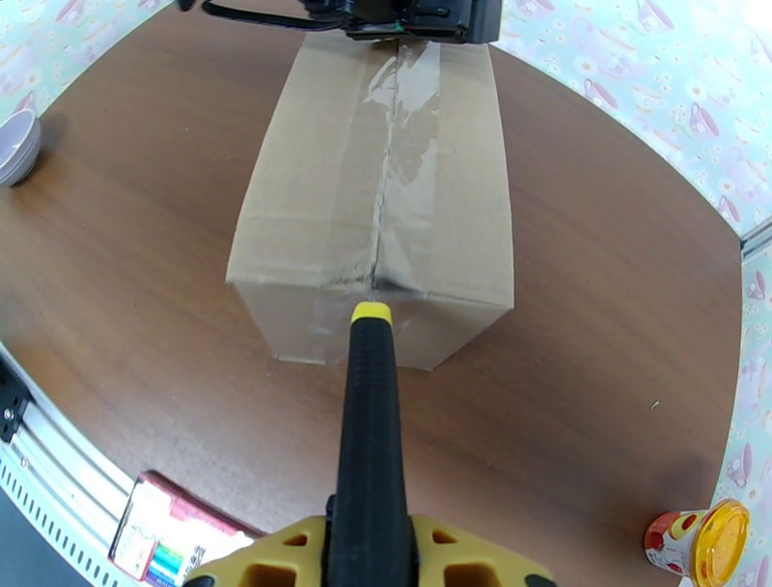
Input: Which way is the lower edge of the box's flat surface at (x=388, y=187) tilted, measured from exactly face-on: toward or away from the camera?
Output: toward
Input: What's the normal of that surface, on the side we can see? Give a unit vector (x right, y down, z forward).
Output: x=0.10, y=-0.34, z=-0.93
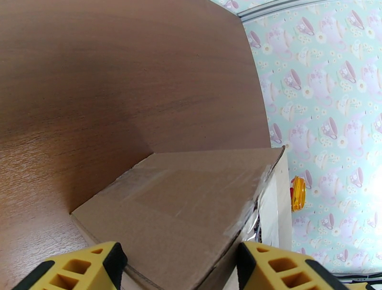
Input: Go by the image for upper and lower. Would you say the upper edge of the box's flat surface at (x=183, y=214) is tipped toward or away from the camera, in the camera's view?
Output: away
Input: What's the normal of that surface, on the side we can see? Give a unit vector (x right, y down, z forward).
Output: x=-0.35, y=-0.88, z=-0.31
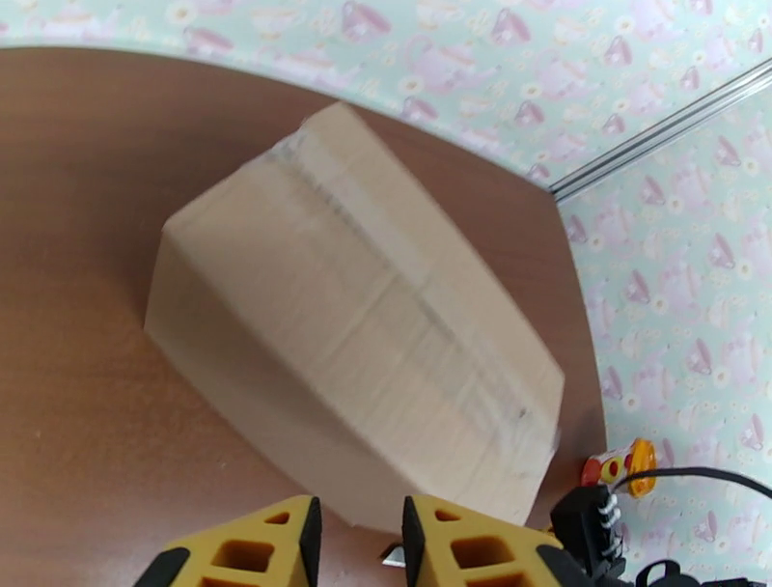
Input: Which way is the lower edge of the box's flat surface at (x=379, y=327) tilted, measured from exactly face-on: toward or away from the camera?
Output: toward
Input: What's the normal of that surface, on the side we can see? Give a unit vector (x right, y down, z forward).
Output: x=0.56, y=-0.31, z=-0.77
